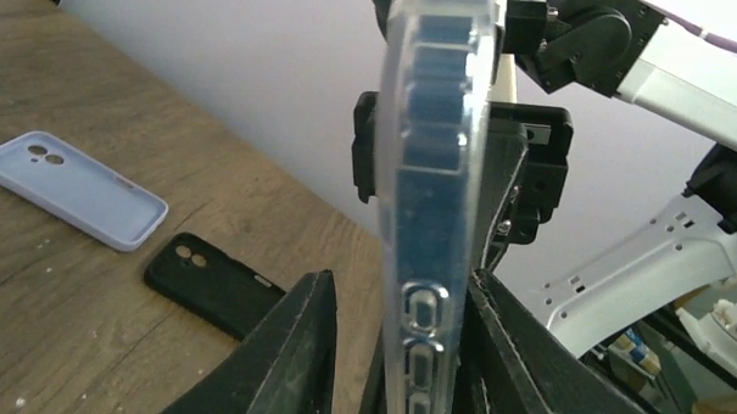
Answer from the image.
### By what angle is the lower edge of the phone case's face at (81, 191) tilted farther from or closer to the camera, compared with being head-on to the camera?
47 deg closer to the camera

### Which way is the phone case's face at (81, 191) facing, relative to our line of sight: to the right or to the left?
to the right

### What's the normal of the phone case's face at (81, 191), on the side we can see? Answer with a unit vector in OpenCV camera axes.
x=0.54, y=-0.70, z=-0.46

